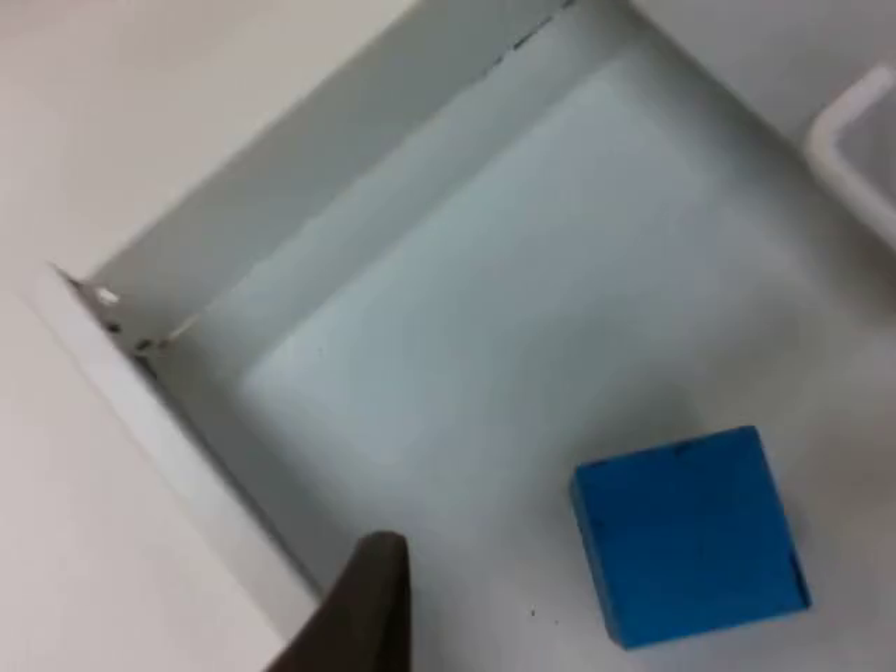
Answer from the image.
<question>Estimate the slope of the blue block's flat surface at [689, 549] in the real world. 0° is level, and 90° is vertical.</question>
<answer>9°</answer>
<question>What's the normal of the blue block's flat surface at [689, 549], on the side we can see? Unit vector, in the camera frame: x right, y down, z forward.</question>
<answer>[-0.12, -0.26, -0.96]</answer>
